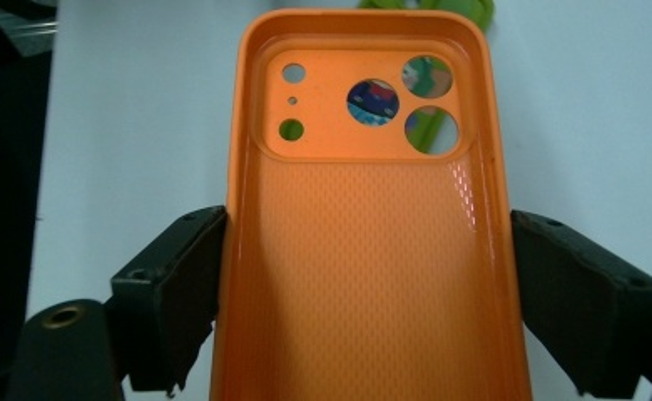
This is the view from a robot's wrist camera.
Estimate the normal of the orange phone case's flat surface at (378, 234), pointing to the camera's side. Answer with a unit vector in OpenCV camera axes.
[-0.02, -0.26, -0.97]
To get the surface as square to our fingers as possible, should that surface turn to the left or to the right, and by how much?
turn it right by 1 deg
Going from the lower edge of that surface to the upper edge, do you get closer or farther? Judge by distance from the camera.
farther
